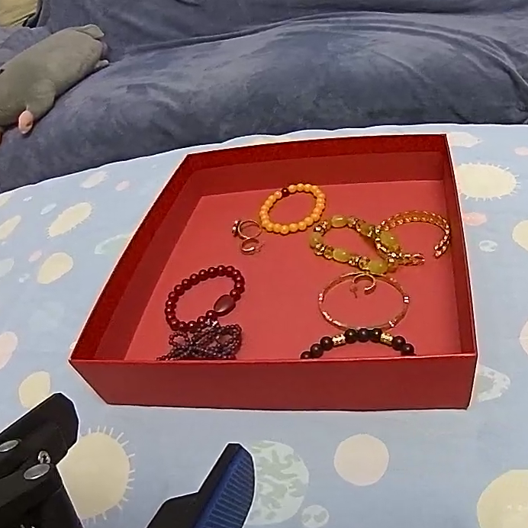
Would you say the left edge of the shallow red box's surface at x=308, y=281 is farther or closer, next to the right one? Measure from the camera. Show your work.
Normal (right, down, forward): x=-0.24, y=-0.74, z=-0.63
Result: farther

